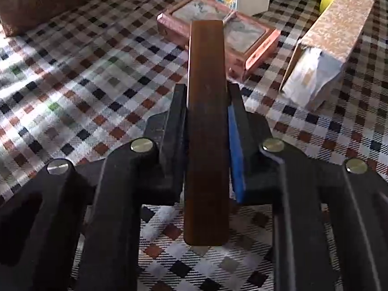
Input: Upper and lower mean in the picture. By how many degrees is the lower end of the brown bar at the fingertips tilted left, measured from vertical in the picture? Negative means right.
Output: 0
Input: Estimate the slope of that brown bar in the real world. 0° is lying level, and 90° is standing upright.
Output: 13°
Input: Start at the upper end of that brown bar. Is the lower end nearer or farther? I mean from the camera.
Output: nearer
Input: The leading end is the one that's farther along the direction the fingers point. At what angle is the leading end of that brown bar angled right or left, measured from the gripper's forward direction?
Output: 0°
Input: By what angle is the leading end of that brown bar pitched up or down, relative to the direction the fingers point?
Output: 36° up
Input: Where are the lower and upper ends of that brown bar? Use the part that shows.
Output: (207, 246) and (206, 20)
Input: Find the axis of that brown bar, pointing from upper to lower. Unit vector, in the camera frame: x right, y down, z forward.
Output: (-0.01, 0.97, -0.23)
